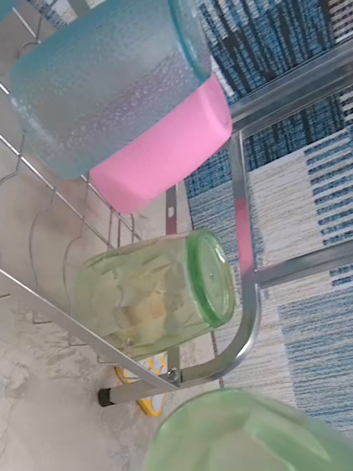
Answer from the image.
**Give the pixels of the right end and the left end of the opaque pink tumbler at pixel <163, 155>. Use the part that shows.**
<229, 105> and <102, 200>

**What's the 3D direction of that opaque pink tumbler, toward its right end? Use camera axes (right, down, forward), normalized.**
(0.82, -0.44, -0.36)

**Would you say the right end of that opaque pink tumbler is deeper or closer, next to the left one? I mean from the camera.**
Closer.

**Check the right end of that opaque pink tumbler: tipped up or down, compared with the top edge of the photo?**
Up.

